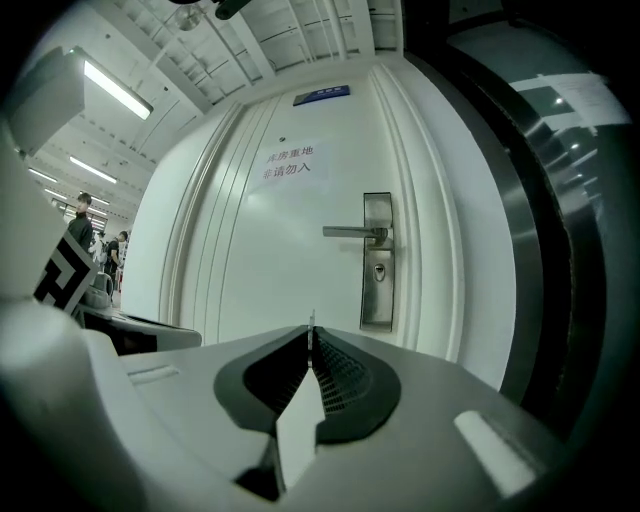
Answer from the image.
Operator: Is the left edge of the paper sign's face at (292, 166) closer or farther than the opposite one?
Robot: farther
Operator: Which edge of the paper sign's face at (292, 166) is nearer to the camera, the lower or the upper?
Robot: lower
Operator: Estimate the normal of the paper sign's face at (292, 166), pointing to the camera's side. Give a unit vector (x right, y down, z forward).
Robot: x=-0.26, y=-0.18, z=-0.95
